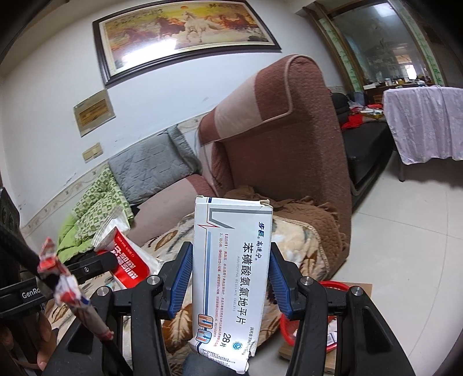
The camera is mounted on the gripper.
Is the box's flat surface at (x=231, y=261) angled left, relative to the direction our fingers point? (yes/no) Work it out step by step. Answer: Normal (right, down, forward): x=-0.20, y=-0.23, z=-0.95
Fingers: x=-0.02, y=-0.19, z=0.98
Result: Yes.
